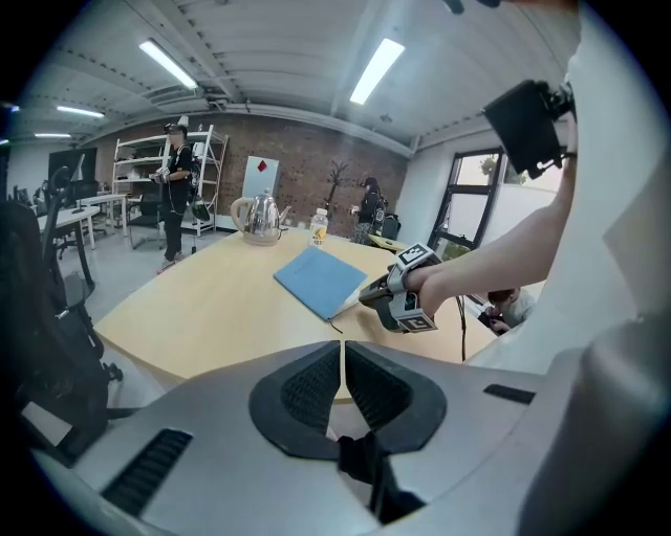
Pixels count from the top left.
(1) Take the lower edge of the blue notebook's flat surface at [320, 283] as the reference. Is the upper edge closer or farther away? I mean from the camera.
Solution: farther away
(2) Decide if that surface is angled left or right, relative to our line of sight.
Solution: left
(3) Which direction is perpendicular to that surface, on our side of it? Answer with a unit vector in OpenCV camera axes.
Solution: x=-0.21, y=-0.62, z=-0.76
